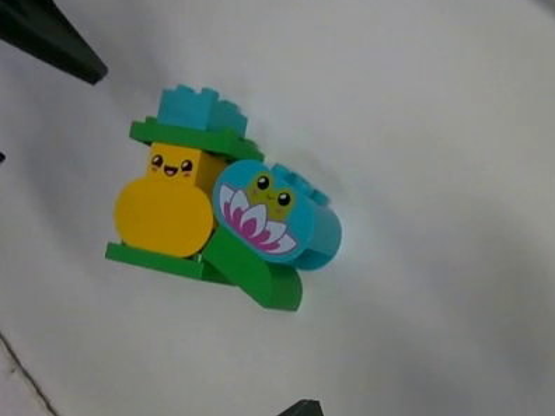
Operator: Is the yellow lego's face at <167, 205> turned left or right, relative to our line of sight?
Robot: left
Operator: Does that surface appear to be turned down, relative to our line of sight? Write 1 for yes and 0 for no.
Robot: 0
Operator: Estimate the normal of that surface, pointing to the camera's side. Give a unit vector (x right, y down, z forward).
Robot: x=-0.51, y=-0.23, z=-0.83
